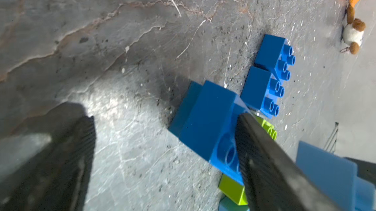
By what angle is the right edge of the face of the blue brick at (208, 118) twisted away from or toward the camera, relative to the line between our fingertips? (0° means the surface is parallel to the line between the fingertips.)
28° toward the camera
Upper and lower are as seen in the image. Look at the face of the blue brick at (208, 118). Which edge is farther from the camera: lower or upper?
The upper edge
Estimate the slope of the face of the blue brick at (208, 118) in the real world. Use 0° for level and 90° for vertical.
85°
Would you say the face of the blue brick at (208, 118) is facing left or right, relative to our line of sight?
Left
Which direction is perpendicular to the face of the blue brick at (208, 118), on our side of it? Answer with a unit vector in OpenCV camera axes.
x=-0.39, y=-0.29, z=-0.87
